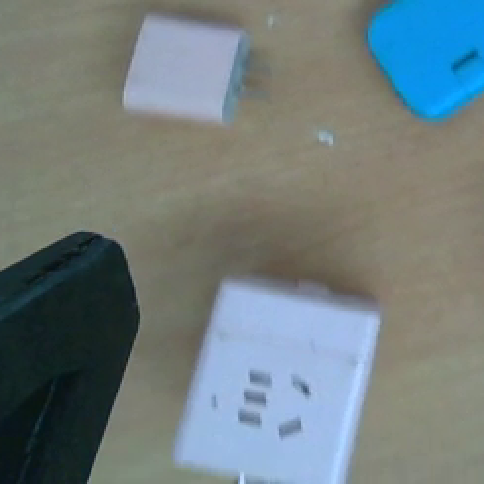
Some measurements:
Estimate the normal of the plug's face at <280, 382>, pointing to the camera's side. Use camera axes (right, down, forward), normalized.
(-0.18, -0.01, -0.98)
